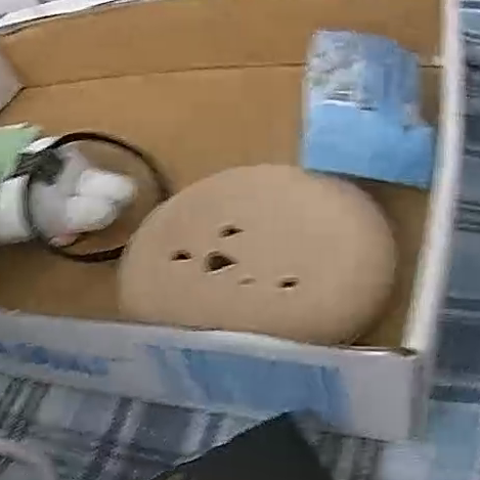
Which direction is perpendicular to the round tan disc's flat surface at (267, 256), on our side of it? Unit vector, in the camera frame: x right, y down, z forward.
[-0.23, -0.68, -0.70]

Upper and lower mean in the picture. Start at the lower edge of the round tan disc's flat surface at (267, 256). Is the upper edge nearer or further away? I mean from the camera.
further away

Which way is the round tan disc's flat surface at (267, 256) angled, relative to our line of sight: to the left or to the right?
left

